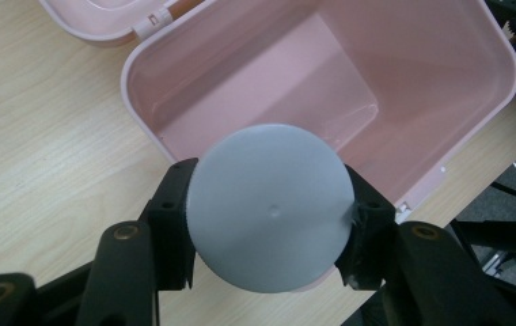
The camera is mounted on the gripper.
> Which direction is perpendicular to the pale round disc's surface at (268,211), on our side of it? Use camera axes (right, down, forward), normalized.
(0.16, -0.04, -0.99)
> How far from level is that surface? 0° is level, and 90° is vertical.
9 deg
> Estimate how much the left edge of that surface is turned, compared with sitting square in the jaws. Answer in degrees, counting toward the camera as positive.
3
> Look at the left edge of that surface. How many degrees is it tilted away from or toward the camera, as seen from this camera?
Toward by 11 deg
